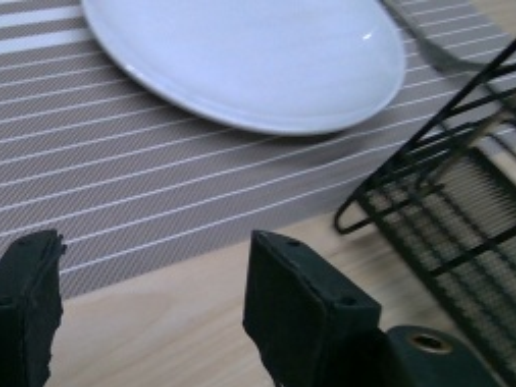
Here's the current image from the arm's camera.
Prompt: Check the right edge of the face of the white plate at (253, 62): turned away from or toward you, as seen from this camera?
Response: Away.

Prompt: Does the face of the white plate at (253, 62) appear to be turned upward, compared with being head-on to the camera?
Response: Yes.

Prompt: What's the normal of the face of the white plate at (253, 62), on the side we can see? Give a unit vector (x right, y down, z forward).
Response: [0.37, -0.58, -0.73]

